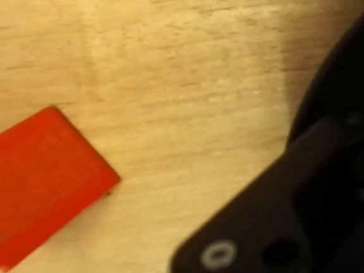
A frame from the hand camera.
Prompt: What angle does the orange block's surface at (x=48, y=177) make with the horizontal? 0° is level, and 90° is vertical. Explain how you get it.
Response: Normal (right, down, forward): [0.50, -0.31, -0.81]
Up: [-0.32, 0.31, -0.90]
Result: 62°

